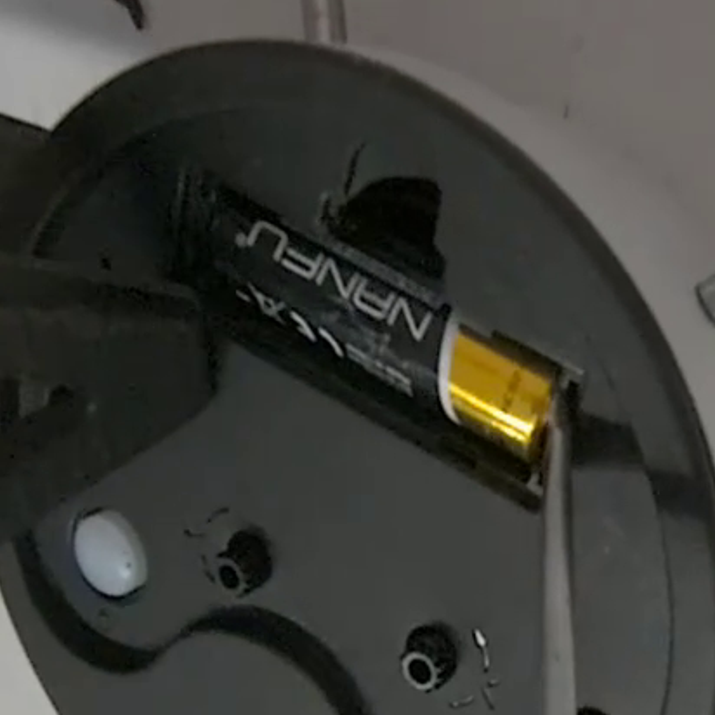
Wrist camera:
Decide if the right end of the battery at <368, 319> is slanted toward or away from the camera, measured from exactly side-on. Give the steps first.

Ends: right <555, 424>; left <172, 209>
Axis, left to right (right, down, forward): [0.80, 0.42, -0.42]
Result: toward

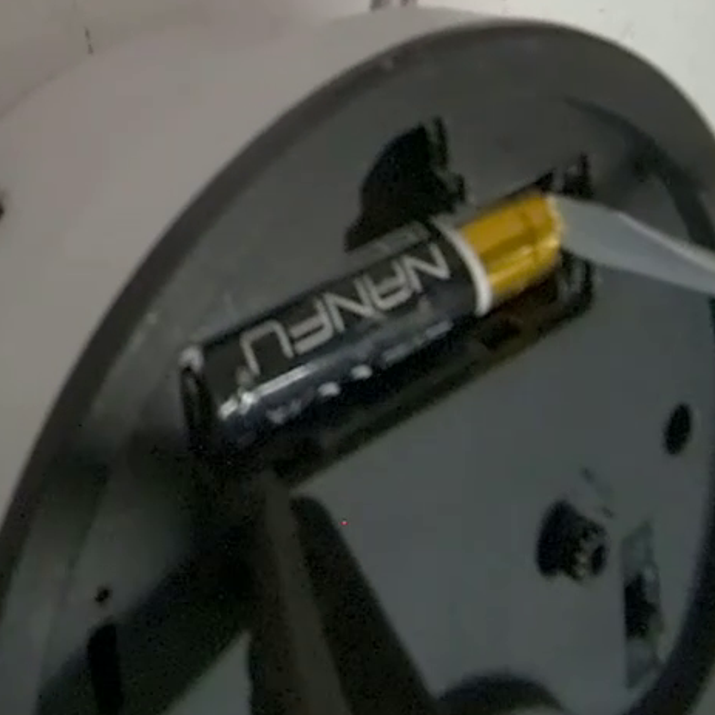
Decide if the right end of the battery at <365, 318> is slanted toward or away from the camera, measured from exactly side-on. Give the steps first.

Ends: right <556, 210>; left <185, 420>
Axis, left to right (right, down, forward): [0.65, -0.39, 0.65]
Result: away

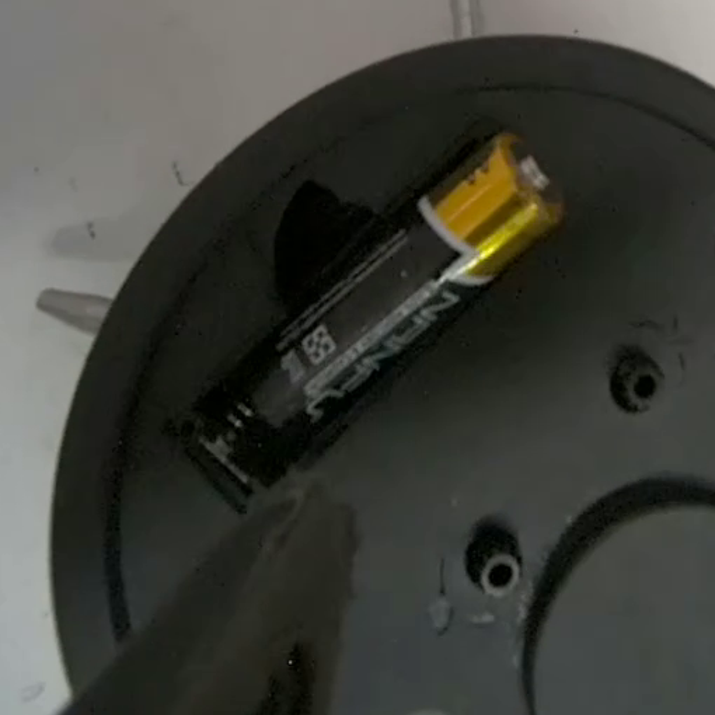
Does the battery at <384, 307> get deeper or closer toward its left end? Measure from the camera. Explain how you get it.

Ends: left <208, 478>; right <535, 159>
Axis, right to left (right, down, forward): [-0.72, 0.61, 0.32]
Result: deeper

